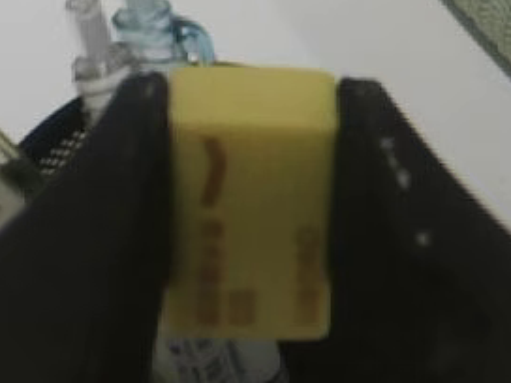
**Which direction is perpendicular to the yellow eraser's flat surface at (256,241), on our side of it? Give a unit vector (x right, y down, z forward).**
x=0.12, y=0.57, z=-0.81

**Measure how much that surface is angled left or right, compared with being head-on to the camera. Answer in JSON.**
{"direction": "right", "degrees": 9}

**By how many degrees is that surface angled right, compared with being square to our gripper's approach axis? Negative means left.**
6

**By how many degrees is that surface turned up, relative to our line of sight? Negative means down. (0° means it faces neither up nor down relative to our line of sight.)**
-38

